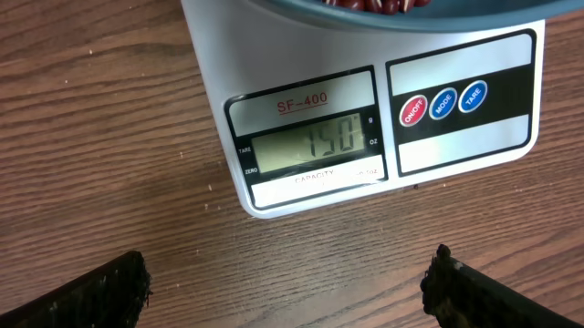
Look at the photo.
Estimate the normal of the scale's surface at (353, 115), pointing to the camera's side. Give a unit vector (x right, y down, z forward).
[0.06, 0.30, -0.95]

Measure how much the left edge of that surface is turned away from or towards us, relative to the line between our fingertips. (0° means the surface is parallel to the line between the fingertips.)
4° towards

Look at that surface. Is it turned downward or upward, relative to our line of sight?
Down

